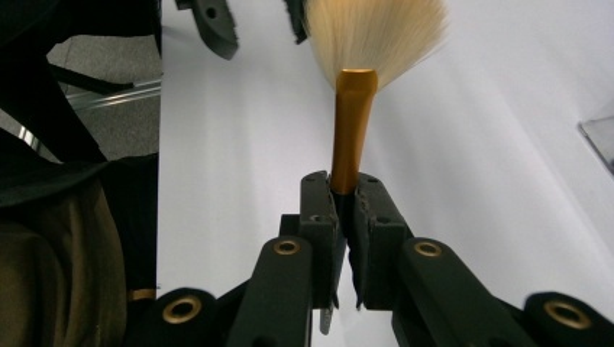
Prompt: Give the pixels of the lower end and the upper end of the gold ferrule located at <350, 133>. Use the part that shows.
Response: <342, 194> and <358, 68>

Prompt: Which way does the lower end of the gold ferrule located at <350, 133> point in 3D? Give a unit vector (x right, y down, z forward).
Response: (-0.04, 0.81, 0.59)

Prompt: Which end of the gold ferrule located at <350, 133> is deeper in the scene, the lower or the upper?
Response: lower

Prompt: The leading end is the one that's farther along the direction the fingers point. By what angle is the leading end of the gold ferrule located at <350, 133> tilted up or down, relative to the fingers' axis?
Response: down by 72°

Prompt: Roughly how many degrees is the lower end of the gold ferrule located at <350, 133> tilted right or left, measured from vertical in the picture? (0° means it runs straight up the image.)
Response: left by 7°

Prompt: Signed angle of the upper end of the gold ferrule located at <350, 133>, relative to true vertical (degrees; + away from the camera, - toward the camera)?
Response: 27

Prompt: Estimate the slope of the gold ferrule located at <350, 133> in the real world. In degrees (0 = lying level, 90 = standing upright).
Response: 63°

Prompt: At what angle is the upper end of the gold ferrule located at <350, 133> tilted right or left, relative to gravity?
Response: right by 5°

